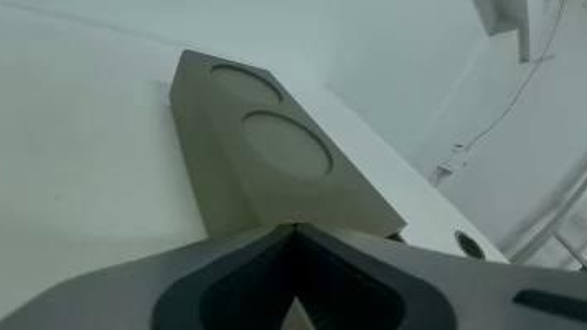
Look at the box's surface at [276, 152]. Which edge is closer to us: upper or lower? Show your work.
Normal (right, down, forward): [0.44, -0.71, -0.54]
Result: The lower edge.
